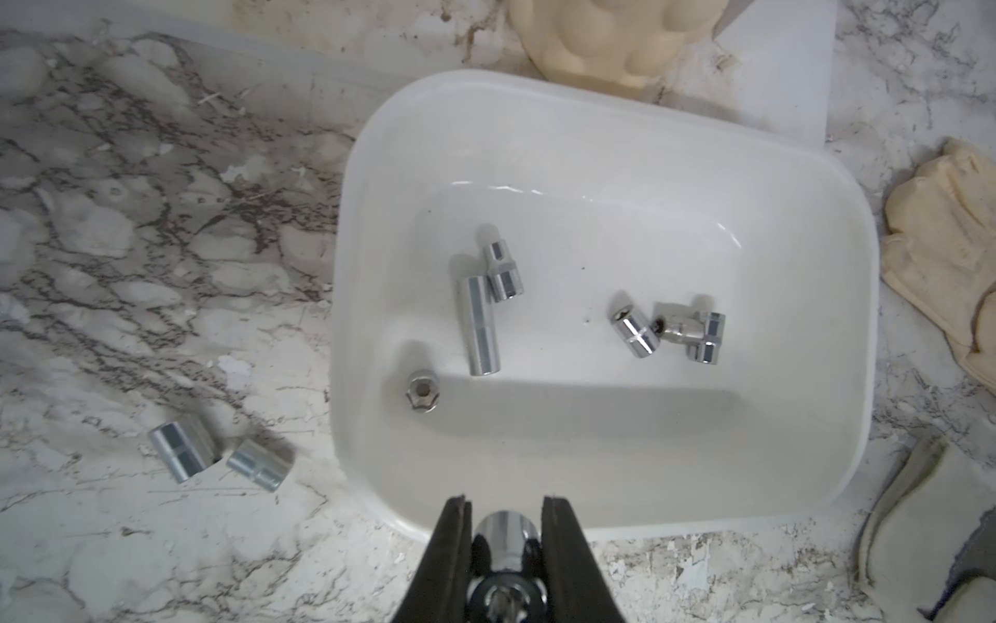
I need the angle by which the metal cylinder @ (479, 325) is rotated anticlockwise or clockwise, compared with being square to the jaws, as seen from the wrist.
Anticlockwise by 8 deg.
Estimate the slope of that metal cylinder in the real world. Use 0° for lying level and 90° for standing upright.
0 deg.
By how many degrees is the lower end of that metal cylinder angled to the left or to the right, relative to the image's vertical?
Right by 7 deg.
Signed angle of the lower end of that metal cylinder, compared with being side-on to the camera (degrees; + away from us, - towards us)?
3
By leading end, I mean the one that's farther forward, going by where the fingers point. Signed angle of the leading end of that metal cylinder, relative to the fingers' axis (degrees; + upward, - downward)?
66
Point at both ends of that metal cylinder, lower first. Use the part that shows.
(485, 375) and (473, 276)
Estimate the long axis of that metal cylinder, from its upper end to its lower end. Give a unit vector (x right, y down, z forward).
[0.13, 0.99, 0.02]
